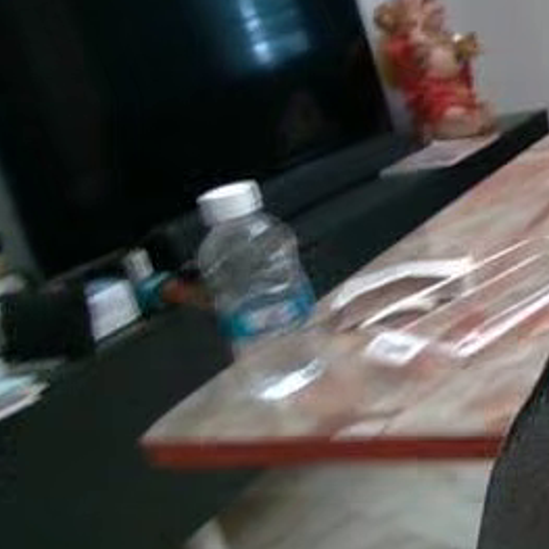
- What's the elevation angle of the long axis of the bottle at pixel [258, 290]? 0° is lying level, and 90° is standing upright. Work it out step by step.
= Ends: lower [295, 392]; upper [221, 186]
Axis, upper to lower (right, down, forward): x=0.32, y=0.94, z=0.13
Up: x=-0.29, y=-0.92, z=-0.26
Result: 82°
